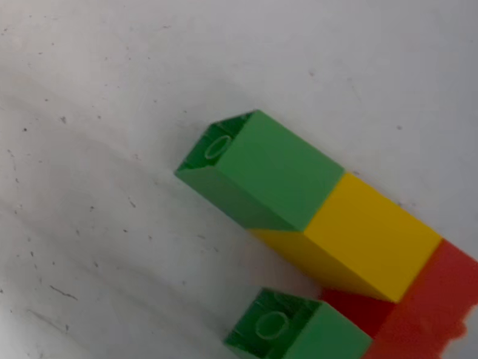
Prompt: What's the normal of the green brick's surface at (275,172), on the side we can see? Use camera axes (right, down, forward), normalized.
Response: x=0.56, y=-0.10, z=-0.82

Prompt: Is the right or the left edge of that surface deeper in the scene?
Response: the right edge

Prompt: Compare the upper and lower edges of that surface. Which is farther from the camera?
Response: the upper edge

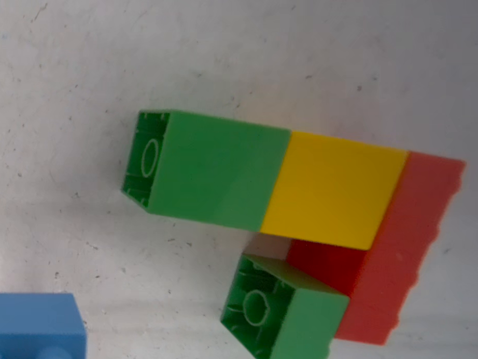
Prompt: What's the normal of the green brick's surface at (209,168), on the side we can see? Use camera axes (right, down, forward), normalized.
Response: x=0.50, y=0.18, z=-0.85

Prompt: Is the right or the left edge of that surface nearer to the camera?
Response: the left edge

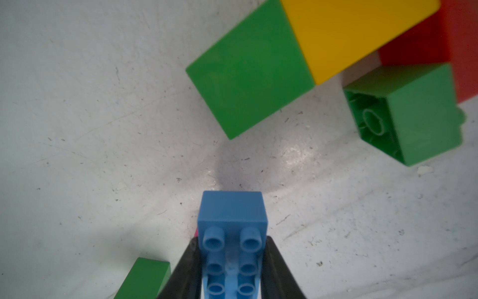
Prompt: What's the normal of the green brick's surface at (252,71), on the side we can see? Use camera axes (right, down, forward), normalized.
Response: x=-0.07, y=0.40, z=-0.92

